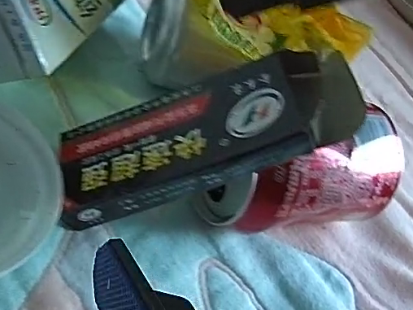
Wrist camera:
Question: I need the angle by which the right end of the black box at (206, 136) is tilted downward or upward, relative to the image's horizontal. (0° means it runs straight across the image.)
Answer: upward by 20 degrees

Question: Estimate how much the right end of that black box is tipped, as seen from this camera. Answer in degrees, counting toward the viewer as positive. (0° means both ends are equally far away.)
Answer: 9

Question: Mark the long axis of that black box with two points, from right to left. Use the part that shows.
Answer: (356, 78) and (51, 188)

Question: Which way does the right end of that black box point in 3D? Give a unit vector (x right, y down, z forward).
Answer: x=0.94, y=-0.30, z=-0.15

